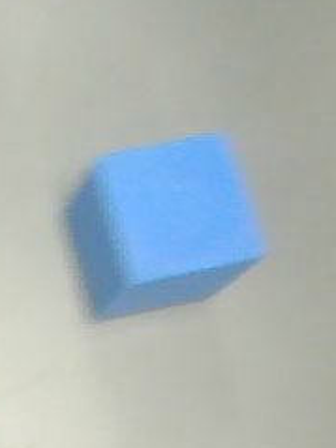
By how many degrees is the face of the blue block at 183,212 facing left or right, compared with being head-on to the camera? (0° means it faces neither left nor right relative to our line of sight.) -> 17 deg right
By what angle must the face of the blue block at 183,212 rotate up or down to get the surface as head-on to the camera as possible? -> turn it 23 deg down
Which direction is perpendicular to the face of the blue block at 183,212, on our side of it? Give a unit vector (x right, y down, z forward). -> [0.25, -0.36, -0.90]
